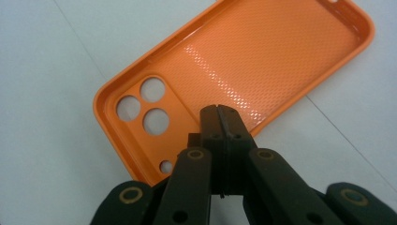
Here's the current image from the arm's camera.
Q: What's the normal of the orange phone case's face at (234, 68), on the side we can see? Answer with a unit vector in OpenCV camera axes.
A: [-0.14, -0.16, -0.98]
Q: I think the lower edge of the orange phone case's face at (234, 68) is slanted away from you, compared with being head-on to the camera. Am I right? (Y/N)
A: N
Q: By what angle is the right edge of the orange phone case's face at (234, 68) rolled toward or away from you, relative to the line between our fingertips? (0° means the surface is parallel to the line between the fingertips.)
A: toward by 8°
